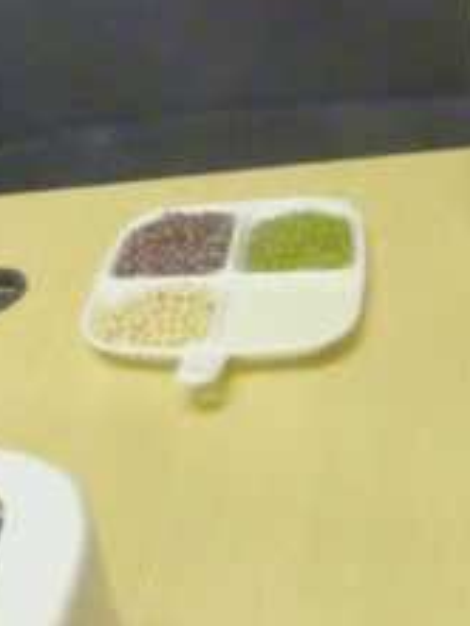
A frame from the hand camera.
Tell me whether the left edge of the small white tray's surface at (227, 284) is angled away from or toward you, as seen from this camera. away
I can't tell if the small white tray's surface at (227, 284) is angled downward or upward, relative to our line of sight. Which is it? up
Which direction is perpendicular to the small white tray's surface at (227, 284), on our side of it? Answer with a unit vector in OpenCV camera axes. x=-0.13, y=-0.79, z=-0.60
